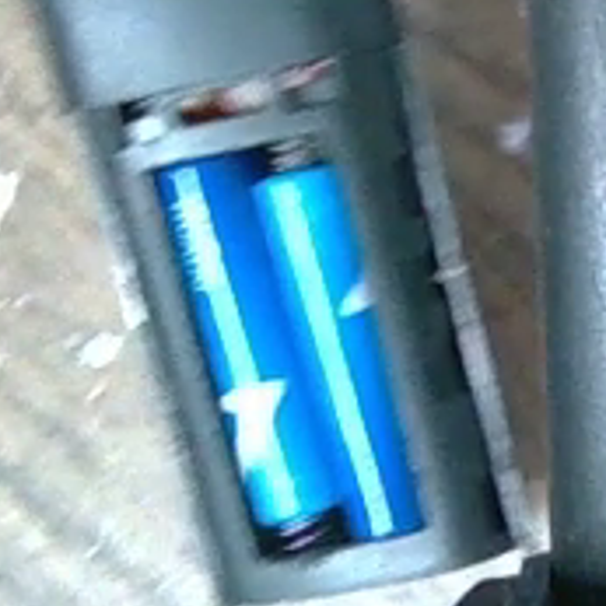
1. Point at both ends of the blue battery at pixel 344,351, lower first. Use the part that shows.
393,535 and 295,168
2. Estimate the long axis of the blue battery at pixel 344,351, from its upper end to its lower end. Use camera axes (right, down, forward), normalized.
[0.26, 0.96, 0.09]
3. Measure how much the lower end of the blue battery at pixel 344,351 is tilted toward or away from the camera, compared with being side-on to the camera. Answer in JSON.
{"direction": "away", "degrees": 7}
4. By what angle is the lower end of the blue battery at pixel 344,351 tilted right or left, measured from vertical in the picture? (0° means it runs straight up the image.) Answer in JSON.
{"direction": "right", "degrees": 15}
